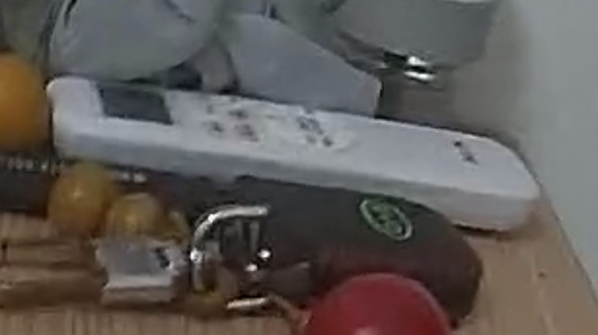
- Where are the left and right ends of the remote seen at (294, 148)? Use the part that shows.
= (43, 116) and (542, 186)
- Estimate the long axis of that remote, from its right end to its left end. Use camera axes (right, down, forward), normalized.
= [-0.92, -0.11, -0.37]
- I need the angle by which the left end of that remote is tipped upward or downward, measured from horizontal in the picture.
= 8 deg upward
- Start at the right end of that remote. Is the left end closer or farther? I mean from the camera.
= Closer
